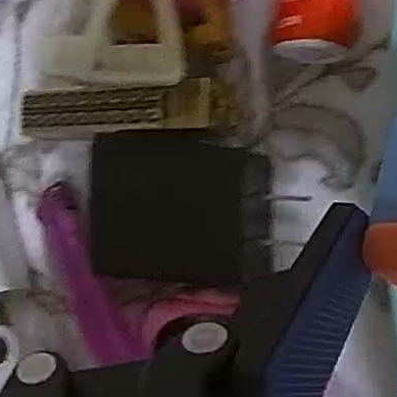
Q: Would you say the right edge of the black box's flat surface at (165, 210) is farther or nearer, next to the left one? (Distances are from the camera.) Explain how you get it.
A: Normal (right, down, forward): x=-0.39, y=-0.04, z=-0.92
Result: nearer
